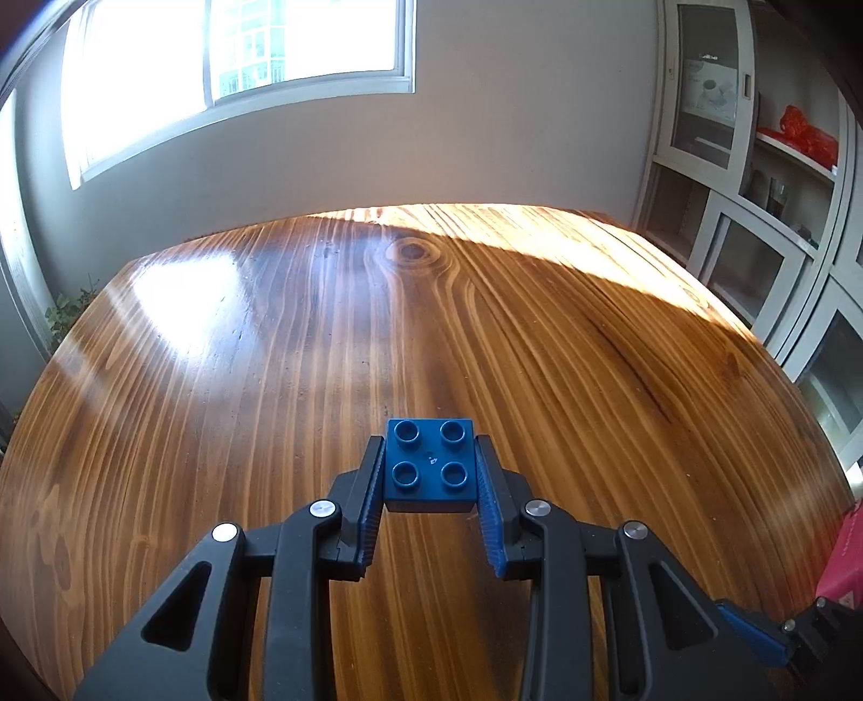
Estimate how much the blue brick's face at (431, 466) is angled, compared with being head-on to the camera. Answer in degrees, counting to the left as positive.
-2

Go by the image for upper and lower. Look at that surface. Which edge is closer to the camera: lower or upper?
The lower edge.

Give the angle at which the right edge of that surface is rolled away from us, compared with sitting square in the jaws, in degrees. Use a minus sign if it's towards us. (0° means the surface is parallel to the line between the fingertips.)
0

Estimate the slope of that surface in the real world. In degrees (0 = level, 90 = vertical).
11 degrees.

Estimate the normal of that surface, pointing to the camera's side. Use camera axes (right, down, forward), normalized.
(0.03, -0.60, -0.80)

